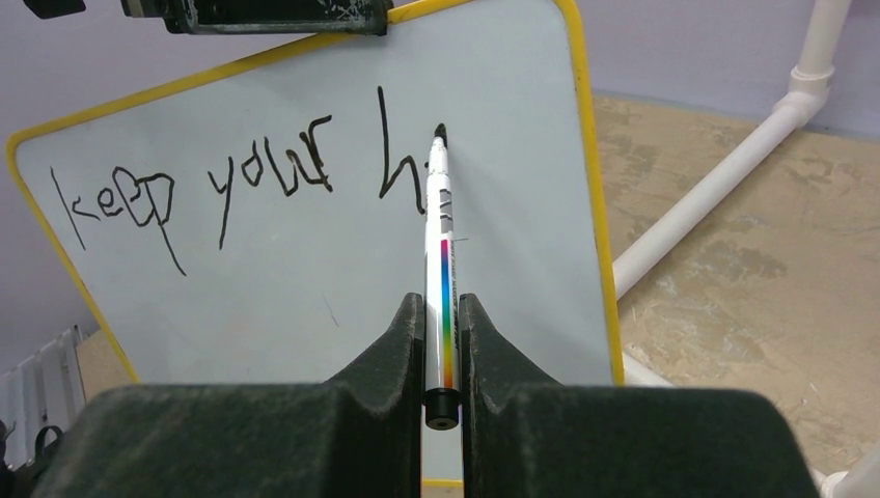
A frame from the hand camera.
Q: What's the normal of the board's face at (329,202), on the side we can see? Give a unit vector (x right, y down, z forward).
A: (-0.24, 0.37, -0.90)
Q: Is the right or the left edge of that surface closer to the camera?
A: The right edge
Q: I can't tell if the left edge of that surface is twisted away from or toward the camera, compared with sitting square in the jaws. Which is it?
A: Away from the camera
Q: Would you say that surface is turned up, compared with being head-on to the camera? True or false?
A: False
